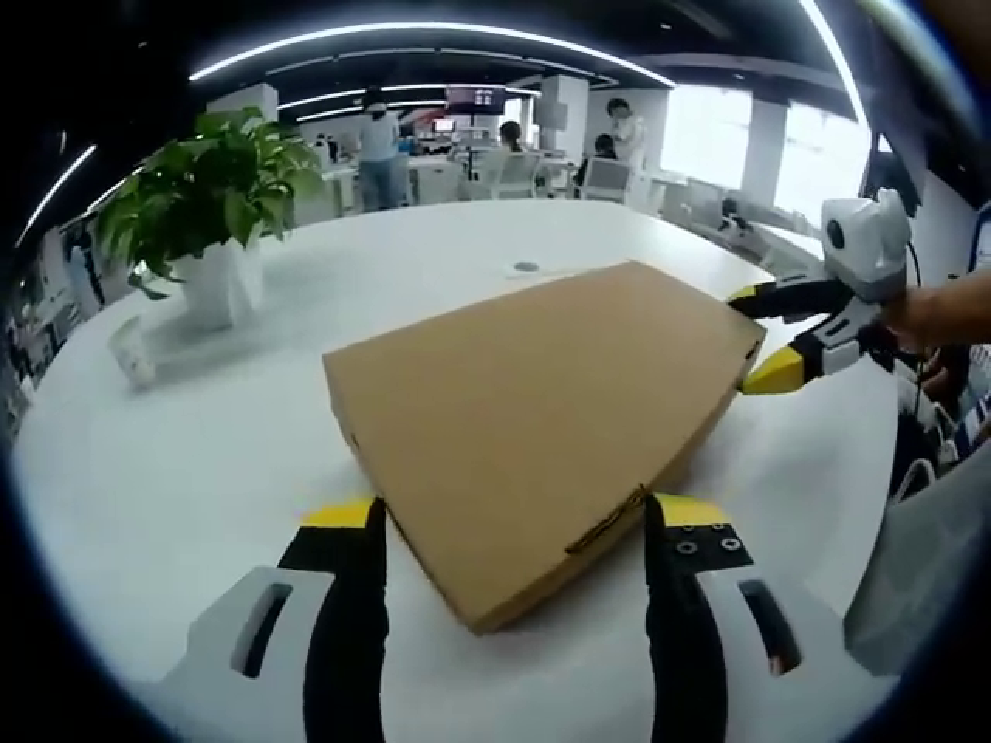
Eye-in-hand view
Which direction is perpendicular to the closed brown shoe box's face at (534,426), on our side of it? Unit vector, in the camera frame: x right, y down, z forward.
[0.03, -0.75, -0.66]

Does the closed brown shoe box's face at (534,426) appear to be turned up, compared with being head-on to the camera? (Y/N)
Y

